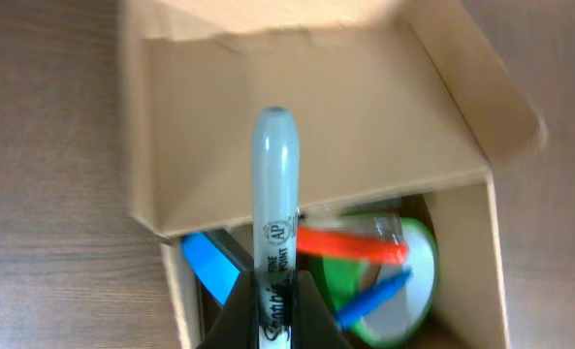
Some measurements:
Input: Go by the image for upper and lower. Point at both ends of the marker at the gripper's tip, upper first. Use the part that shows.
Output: (275, 107) and (274, 348)
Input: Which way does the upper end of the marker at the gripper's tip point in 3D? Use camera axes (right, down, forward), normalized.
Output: [0.02, -0.94, -0.34]
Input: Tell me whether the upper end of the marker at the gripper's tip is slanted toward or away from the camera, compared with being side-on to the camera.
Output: Toward the camera.
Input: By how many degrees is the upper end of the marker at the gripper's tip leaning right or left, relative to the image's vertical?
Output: 0 degrees.
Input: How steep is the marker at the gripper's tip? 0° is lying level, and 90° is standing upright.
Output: 17 degrees.
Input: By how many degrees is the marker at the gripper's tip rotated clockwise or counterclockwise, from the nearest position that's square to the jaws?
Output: 0 degrees.
